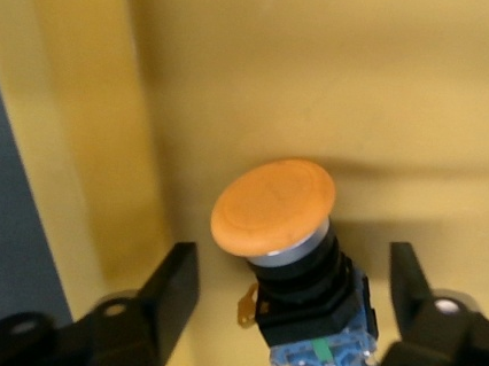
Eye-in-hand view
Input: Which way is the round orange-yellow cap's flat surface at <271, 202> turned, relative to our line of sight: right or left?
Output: left
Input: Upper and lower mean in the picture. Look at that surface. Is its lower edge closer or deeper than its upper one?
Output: closer
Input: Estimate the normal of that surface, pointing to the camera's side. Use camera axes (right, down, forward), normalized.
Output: [-0.31, -0.67, -0.68]
